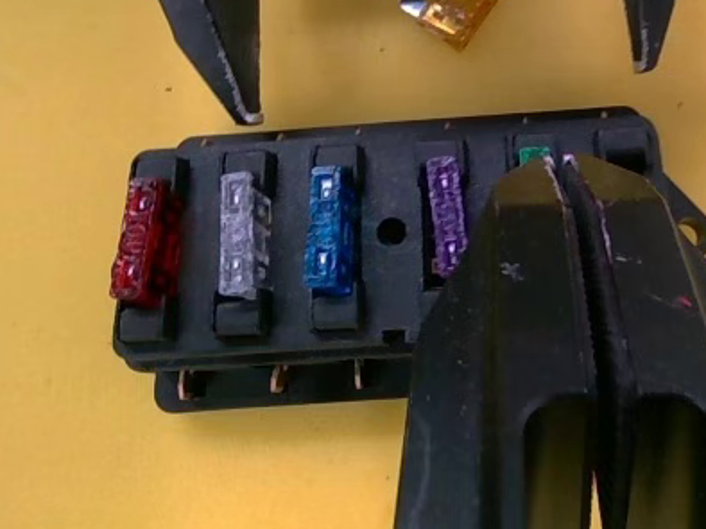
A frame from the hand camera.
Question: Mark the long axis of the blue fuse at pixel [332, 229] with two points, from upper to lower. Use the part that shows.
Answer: [335, 165] and [329, 295]

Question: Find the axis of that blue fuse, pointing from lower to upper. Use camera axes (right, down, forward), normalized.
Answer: [0.01, -0.96, 0.27]

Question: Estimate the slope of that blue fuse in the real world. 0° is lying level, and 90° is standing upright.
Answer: 7°

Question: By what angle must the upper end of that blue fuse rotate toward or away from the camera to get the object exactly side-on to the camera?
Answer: turn it 19° toward the camera

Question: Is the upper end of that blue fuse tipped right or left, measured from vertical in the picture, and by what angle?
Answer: 3° right

